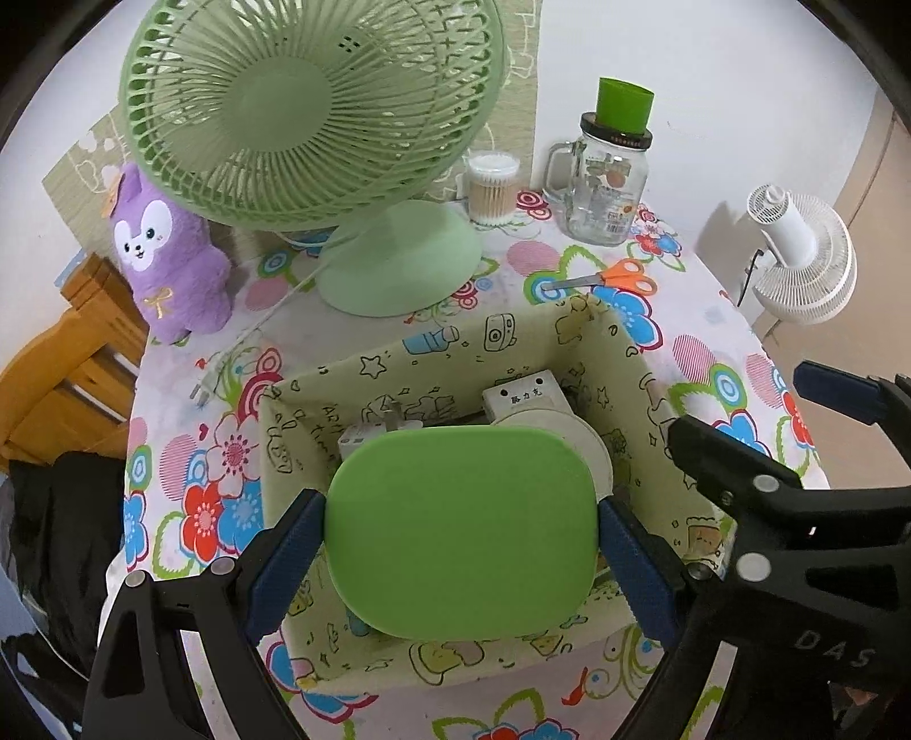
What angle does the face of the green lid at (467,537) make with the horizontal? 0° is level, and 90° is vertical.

11 degrees

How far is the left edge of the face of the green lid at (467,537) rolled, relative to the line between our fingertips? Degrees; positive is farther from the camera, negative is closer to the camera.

1

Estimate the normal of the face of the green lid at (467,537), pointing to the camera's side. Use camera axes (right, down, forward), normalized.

[-0.01, -0.35, -0.94]

